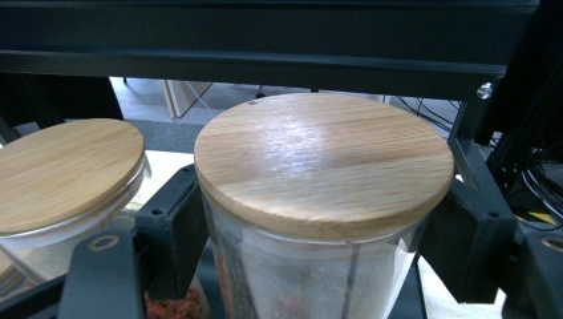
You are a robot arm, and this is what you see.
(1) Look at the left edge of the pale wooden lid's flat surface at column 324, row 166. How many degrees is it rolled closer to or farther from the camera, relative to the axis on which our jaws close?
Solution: farther by 1 degree
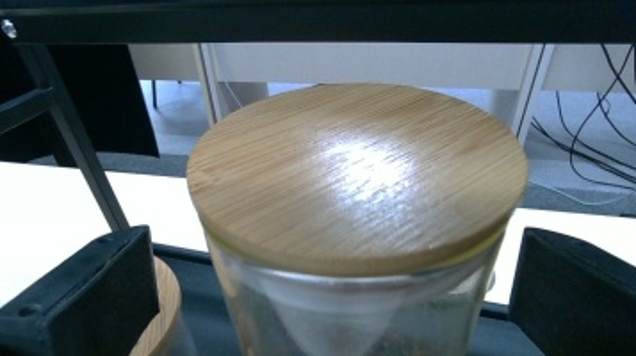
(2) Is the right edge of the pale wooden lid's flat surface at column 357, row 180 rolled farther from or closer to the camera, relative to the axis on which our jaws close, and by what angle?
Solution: closer by 5 degrees
